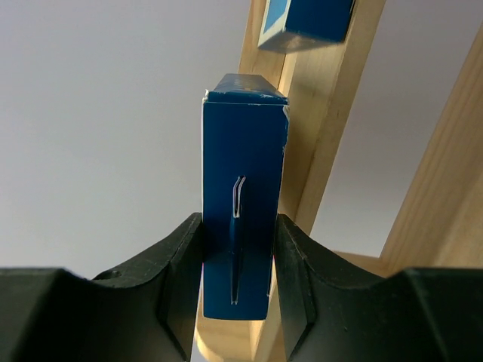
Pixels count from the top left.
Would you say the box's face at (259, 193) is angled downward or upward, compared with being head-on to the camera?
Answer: Downward
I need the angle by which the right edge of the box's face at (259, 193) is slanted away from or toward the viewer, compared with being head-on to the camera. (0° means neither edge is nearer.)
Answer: Away from the viewer by 6°
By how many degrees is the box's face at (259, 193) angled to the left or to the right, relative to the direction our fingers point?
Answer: To the right by 3°
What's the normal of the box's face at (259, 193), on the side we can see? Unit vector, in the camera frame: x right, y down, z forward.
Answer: [0.05, 0.38, -0.92]
